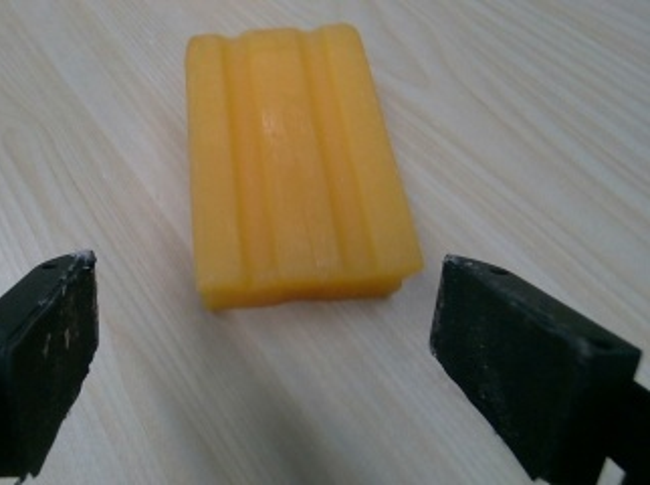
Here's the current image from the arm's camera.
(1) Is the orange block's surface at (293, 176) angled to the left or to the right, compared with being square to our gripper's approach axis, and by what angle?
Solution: 2 degrees left
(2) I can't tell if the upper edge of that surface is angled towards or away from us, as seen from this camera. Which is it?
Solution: Away
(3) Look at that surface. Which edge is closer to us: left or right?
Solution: Left
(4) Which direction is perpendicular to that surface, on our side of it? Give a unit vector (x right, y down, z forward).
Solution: (0.19, -0.39, -0.90)
